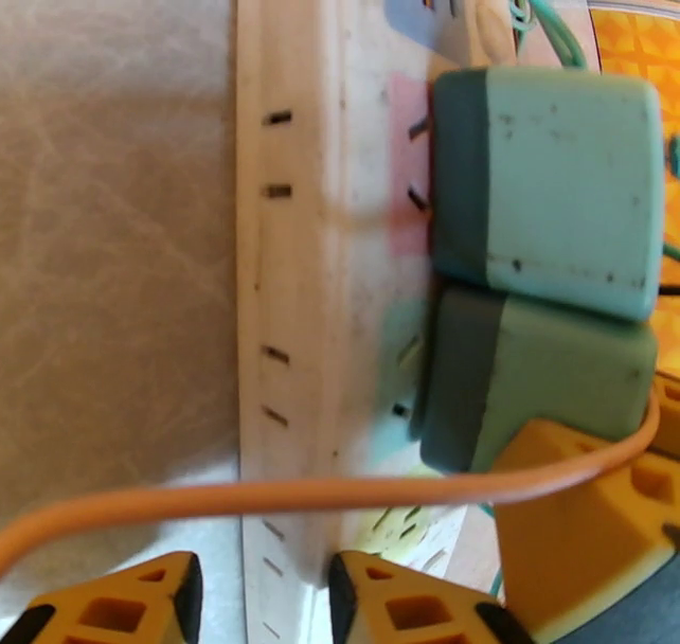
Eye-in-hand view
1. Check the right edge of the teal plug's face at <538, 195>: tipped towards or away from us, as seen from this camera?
towards
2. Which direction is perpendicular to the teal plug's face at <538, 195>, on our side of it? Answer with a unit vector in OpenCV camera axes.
x=-0.66, y=0.17, z=-0.73
